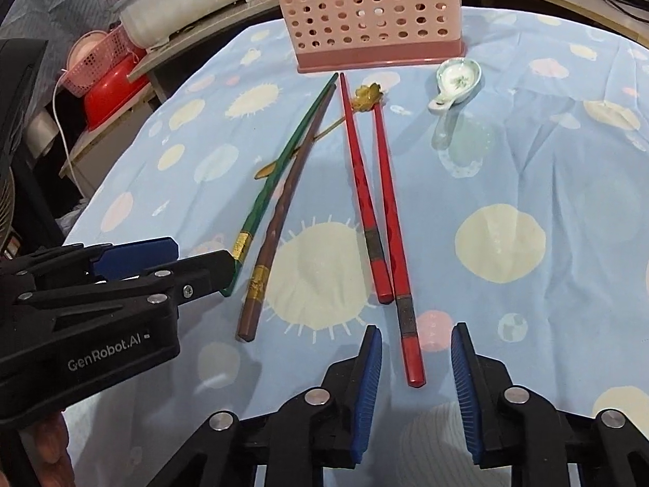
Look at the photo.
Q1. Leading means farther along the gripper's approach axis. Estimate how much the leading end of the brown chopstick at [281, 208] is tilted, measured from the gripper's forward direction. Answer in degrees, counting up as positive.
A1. 42

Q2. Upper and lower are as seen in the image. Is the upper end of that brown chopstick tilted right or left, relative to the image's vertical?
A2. right

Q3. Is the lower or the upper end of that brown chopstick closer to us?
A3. lower

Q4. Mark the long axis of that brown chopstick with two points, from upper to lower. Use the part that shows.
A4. [335, 82] and [244, 340]

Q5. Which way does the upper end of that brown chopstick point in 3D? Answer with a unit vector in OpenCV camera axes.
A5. [0.17, -0.81, 0.56]

